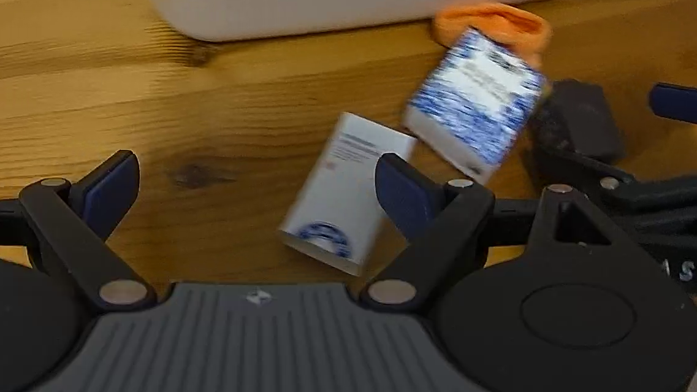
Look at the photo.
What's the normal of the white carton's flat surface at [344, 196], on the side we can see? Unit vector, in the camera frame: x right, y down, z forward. [0.14, -0.36, -0.92]
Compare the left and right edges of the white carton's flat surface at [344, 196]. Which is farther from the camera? the right edge
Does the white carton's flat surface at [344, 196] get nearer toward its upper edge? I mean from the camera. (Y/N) N
